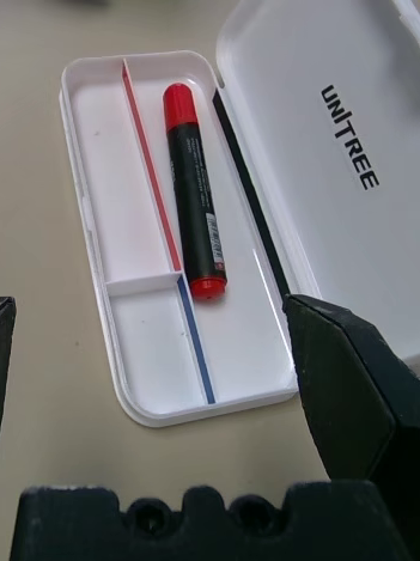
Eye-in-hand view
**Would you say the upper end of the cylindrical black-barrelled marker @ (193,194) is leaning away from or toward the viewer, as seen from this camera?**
Away from the viewer.

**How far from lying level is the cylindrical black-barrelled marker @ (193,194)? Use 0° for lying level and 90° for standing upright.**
0 degrees.

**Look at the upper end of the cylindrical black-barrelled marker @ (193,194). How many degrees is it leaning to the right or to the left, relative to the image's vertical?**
9 degrees to the left.

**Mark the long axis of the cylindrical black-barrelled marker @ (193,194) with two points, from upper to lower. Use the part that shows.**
(175,84) and (209,298)

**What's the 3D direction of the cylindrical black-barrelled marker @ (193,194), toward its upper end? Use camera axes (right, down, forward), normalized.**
[-0.15, -0.92, 0.36]

